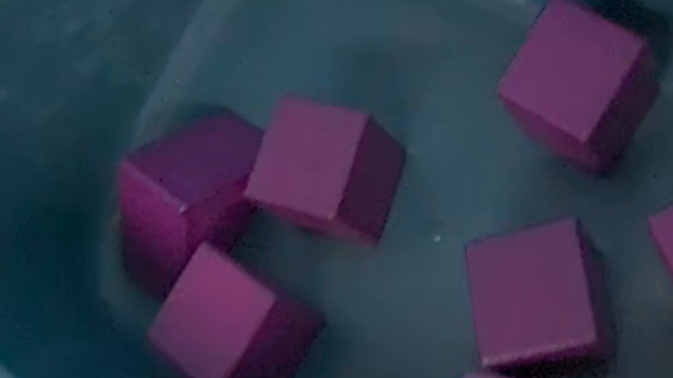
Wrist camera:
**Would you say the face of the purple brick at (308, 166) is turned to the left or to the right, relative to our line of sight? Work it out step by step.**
Normal (right, down, forward): x=-0.35, y=-0.30, z=-0.89
Result: left

